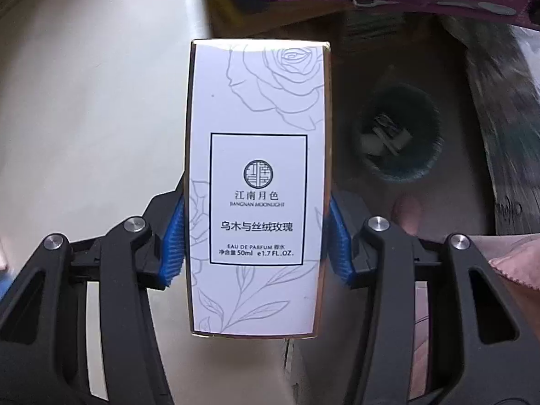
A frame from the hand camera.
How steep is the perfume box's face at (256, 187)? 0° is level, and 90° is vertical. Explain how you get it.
Normal (right, down, forward): [0.05, 0.19, -0.98]
Up: [-0.11, 0.12, -0.99]
Result: 10 deg.
